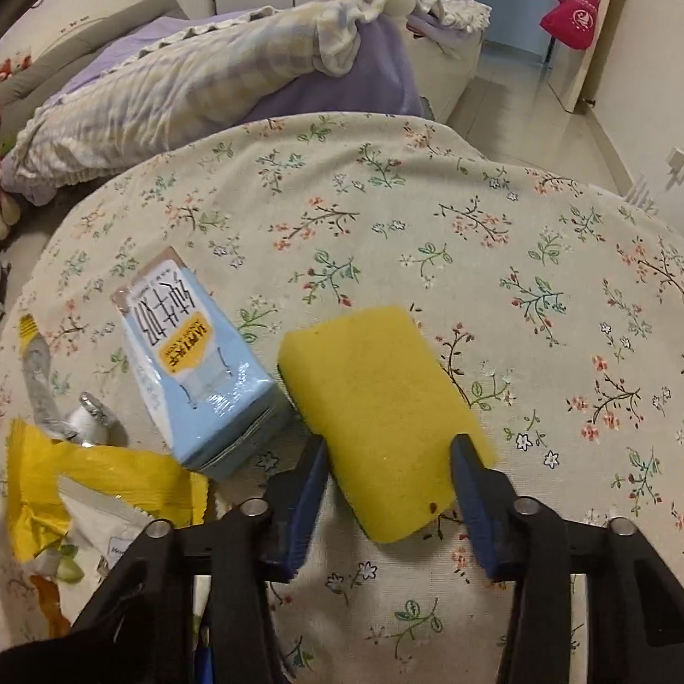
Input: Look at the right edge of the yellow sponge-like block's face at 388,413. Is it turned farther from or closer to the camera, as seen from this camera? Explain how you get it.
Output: Normal (right, down, forward): [0.12, -0.50, -0.86]
Result: Farther from the camera
